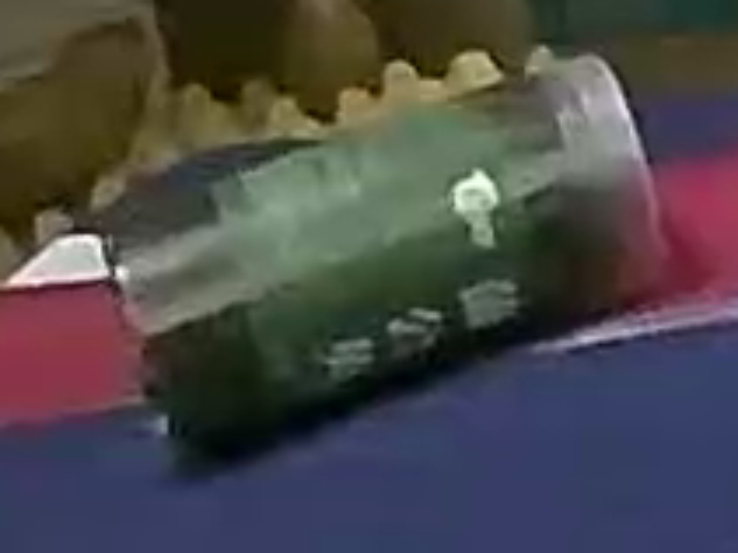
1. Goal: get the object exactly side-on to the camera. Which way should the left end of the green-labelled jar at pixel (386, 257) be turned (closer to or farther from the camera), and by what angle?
Turn it farther from the camera by 7°.
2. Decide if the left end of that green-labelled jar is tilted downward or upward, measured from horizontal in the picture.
Downward.
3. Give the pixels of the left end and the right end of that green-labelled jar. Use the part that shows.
(127, 351) and (650, 170)
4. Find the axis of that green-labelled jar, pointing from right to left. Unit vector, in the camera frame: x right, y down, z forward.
x=-0.95, y=0.29, z=-0.11
